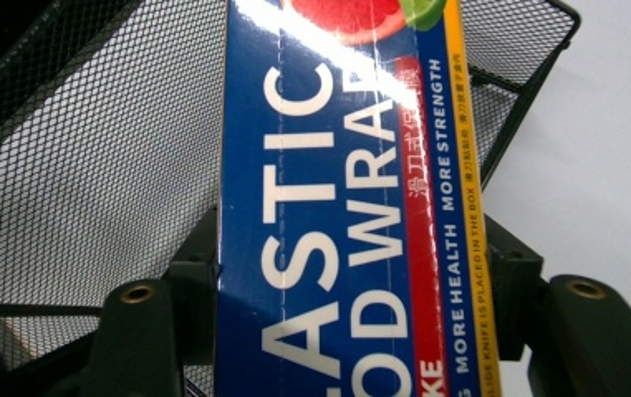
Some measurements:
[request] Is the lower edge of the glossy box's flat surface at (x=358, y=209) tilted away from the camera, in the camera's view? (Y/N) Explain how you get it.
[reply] Normal (right, down, forward): (-0.06, -0.20, -0.98)
Result: N
